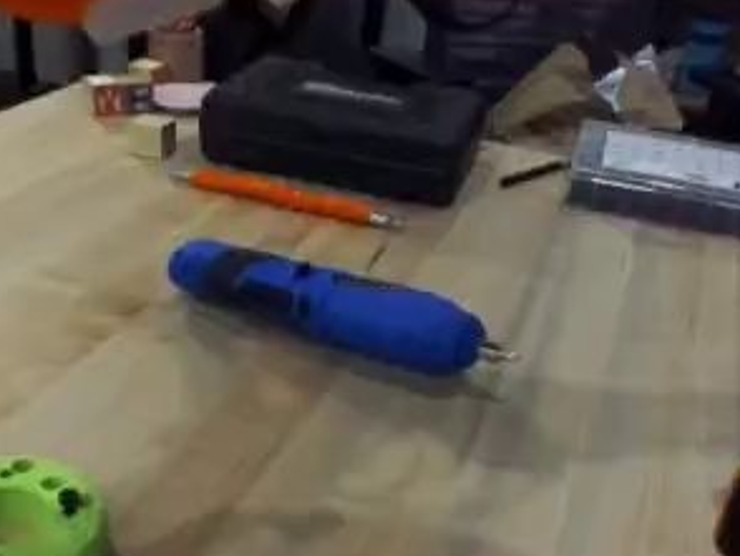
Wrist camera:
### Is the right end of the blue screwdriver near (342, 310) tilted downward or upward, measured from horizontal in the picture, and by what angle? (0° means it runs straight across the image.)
Down by 16 deg.

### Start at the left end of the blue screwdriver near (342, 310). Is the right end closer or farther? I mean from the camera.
Closer.

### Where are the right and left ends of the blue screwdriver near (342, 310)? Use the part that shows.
(514, 360) and (170, 259)

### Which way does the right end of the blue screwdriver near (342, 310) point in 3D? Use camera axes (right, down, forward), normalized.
(0.90, 0.25, -0.34)

